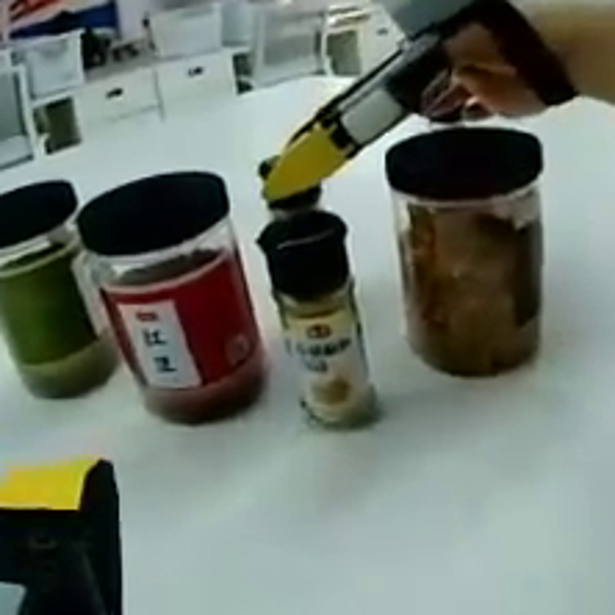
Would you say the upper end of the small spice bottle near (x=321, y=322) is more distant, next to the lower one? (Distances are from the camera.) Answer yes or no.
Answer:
No
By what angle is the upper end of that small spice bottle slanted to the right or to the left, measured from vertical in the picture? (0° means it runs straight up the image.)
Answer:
13° left
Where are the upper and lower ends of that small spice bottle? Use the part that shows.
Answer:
(x=296, y=213) and (x=348, y=429)
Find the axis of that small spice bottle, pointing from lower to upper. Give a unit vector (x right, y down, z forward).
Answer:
(-0.20, -0.86, -0.47)
